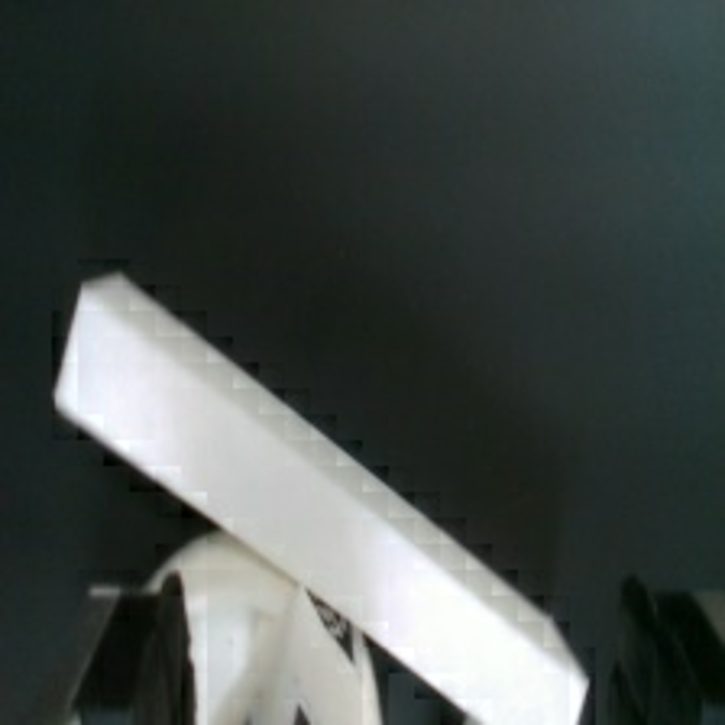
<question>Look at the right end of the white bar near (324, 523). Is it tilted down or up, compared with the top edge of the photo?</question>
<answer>Down</answer>
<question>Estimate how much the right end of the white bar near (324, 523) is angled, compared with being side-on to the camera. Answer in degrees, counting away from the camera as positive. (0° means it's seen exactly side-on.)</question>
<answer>15</answer>
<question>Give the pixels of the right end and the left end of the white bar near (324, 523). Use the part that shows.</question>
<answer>(578, 715) and (69, 332)</answer>
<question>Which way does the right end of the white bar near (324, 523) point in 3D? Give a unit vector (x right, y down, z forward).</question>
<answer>x=0.89, y=0.42, z=0.19</answer>
